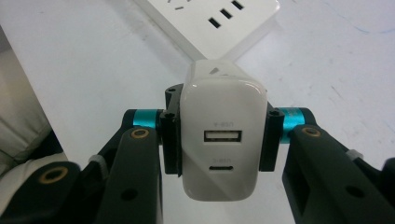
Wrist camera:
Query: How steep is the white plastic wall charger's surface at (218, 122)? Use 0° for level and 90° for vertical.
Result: 34 degrees.
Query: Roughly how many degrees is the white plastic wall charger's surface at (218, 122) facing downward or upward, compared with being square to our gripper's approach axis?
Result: 1 degree down.
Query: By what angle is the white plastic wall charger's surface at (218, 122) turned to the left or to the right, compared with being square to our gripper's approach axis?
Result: 1 degree left.
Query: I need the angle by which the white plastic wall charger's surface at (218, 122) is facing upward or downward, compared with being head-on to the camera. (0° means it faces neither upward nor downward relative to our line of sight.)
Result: 22 degrees down.
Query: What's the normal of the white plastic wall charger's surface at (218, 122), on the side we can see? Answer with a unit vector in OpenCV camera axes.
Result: (-0.02, 0.33, -0.94)
